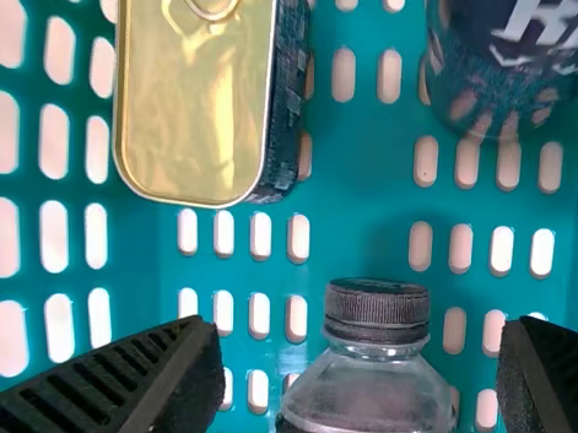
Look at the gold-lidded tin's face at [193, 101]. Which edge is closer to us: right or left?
right
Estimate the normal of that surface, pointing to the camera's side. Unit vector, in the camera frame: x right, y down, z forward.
[-0.31, -0.02, -0.95]
